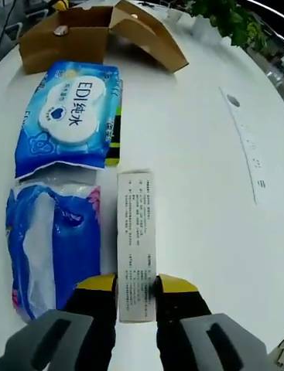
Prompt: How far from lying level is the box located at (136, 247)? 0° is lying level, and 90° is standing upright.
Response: 7°.

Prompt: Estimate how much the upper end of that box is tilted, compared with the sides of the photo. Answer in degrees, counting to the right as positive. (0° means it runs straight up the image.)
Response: 0

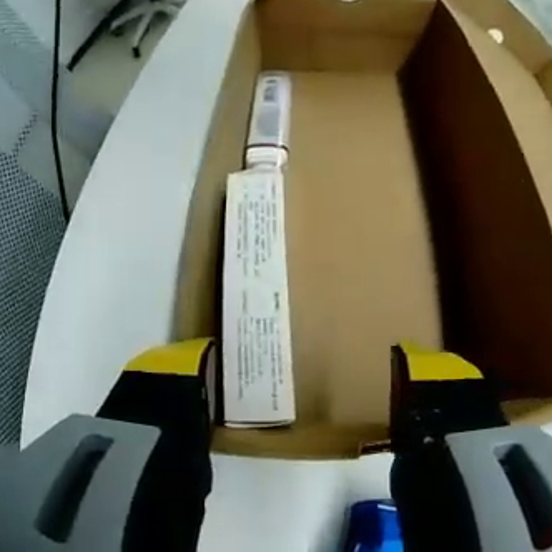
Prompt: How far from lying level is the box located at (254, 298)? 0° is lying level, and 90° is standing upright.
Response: 0°.

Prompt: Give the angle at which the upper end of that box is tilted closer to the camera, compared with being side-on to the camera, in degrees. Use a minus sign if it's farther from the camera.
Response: -18

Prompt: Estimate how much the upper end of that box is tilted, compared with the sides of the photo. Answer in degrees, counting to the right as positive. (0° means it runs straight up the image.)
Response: -2

